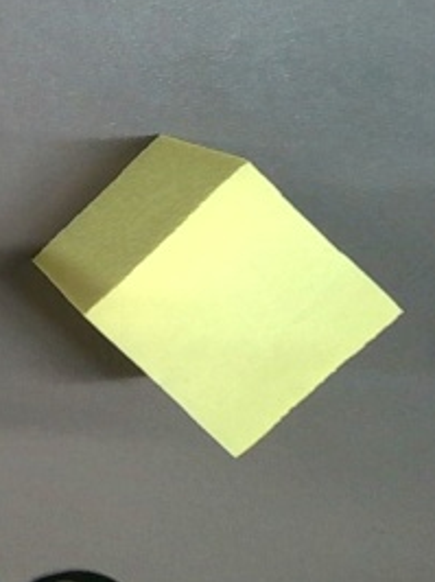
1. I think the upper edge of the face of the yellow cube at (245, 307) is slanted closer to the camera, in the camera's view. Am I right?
yep
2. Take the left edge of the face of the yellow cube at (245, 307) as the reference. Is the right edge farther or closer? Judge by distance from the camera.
farther
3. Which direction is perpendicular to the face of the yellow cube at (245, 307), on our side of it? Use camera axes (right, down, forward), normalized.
[0.42, 0.29, -0.86]
